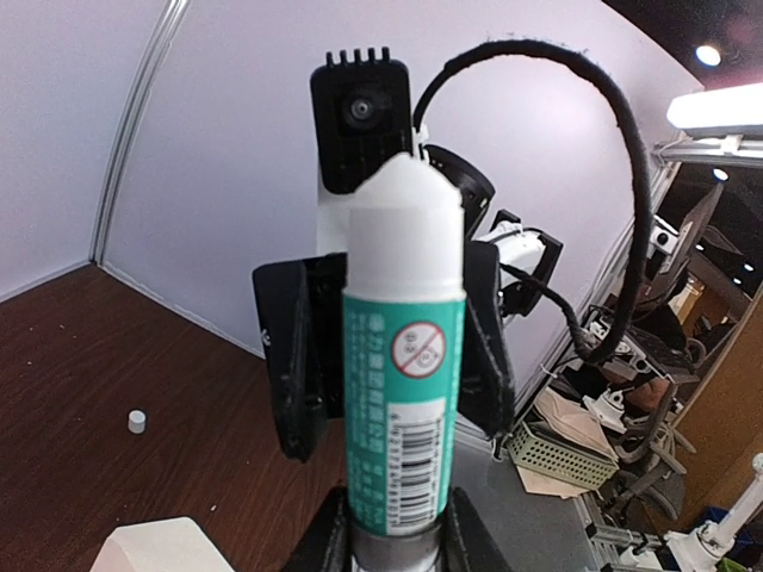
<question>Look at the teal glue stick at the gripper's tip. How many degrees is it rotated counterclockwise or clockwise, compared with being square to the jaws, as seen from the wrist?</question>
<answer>0°</answer>
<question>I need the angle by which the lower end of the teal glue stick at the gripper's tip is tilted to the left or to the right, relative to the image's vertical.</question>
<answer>left by 1°</answer>
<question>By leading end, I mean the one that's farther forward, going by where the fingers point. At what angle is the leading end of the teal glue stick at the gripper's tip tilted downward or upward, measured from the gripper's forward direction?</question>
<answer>up by 75°</answer>
